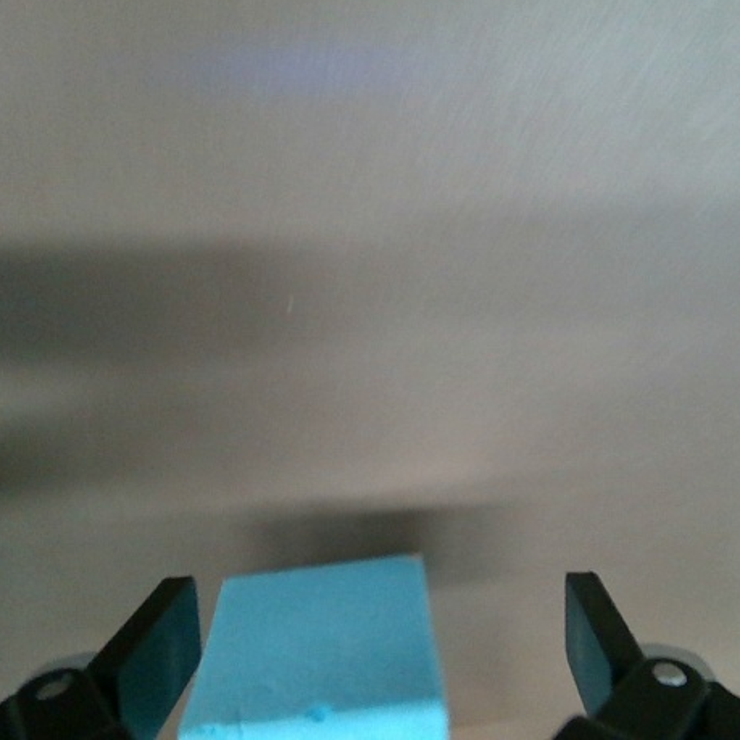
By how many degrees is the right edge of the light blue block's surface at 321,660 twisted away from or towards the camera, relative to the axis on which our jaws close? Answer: 0 deg
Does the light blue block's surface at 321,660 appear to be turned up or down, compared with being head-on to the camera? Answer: Up
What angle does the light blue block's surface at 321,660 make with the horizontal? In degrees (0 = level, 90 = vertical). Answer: 87 deg
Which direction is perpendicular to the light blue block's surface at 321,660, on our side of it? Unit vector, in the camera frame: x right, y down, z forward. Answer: [-0.03, -0.97, -0.25]
